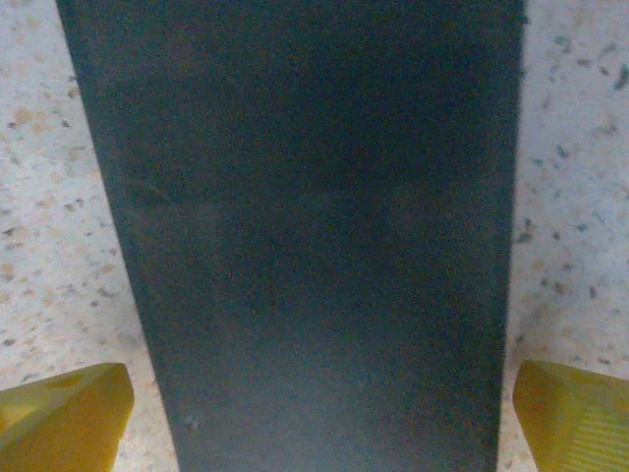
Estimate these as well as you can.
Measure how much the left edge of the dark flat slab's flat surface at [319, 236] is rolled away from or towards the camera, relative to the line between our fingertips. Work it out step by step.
Normal (right, down, forward): [-0.08, 0.28, -0.96]
Line between the fingertips: [1.00, -0.01, -0.01]
Result: away by 4 deg
